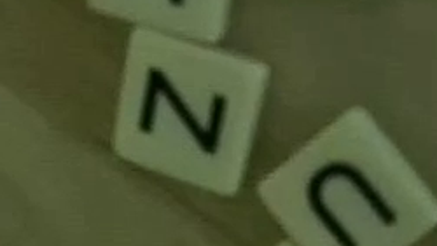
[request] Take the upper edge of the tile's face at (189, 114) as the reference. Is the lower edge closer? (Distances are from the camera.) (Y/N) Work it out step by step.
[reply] Normal (right, down, forward): (-0.37, 0.23, -0.90)
Result: N
